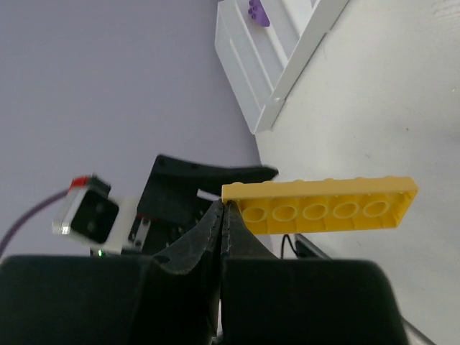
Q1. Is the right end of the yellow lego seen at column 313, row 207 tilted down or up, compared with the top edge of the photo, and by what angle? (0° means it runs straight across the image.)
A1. 3 degrees up.

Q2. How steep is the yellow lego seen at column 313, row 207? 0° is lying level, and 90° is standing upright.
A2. 70 degrees.

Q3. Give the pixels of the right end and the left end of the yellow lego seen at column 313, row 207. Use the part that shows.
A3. column 420, row 202 and column 222, row 212

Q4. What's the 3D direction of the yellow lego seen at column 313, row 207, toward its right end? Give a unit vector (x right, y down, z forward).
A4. (1.00, -0.05, -0.04)

